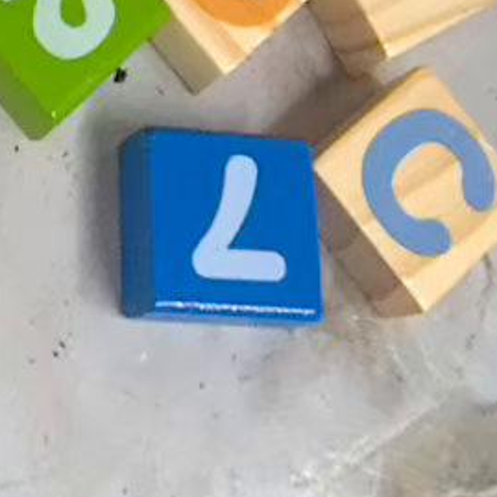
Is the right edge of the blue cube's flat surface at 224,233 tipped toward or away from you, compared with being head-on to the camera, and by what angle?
24 degrees away.
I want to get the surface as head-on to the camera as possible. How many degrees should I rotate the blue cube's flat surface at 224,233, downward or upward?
Turn it 6 degrees down.
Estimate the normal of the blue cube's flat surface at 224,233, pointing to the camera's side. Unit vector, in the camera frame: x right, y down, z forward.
[0.41, -0.09, -0.91]
